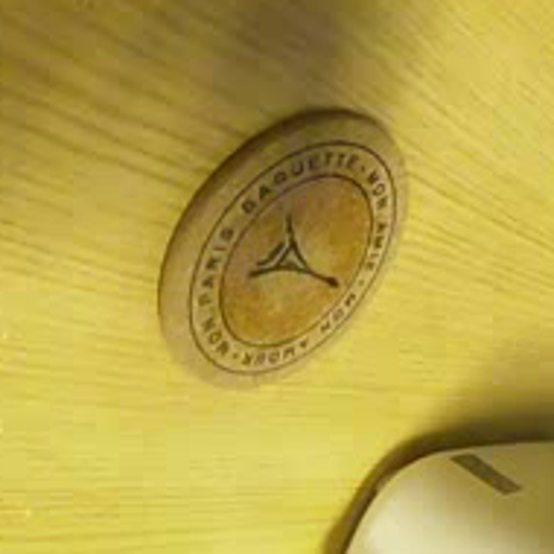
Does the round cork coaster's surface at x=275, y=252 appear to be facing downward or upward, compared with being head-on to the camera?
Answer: downward
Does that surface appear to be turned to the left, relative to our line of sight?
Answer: no
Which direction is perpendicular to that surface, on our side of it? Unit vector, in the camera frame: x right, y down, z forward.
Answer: x=0.65, y=0.41, z=-0.64
